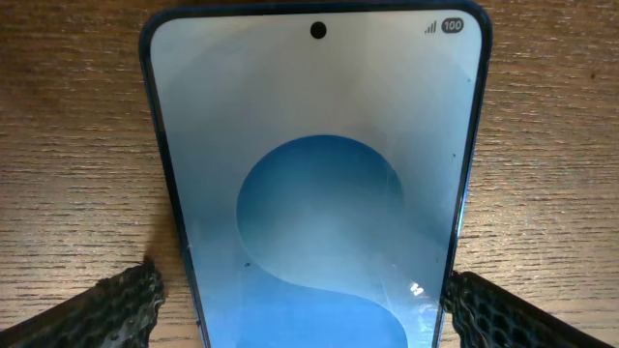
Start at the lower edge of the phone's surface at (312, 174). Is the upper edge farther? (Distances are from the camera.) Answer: No.
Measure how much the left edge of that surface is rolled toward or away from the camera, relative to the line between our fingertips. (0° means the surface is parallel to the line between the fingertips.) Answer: Toward the camera by 1°.
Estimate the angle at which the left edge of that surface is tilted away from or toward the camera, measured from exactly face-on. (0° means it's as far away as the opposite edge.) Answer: Toward the camera by 2°.
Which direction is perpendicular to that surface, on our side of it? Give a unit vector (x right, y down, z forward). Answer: x=0.02, y=0.37, z=-0.93
